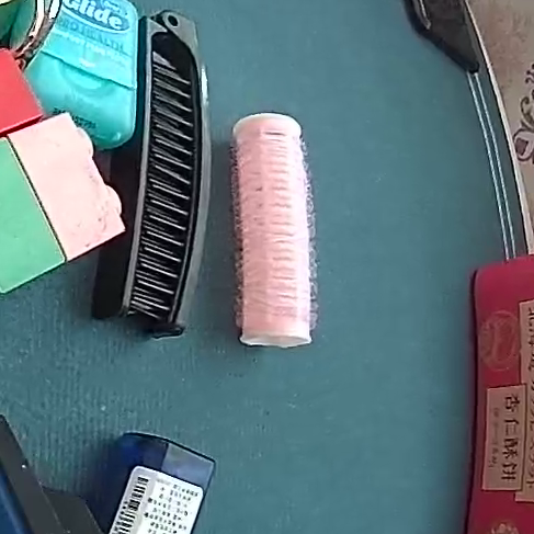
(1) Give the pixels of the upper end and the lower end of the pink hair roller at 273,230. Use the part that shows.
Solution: 260,114 and 276,347
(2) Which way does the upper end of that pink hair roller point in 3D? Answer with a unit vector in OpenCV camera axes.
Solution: [-0.05, -0.97, 0.25]
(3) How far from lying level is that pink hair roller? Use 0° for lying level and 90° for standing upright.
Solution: 2 deg.
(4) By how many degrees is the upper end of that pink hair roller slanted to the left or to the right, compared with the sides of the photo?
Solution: 4 deg left.
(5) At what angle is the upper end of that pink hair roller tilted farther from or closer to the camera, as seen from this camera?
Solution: 18 deg farther.
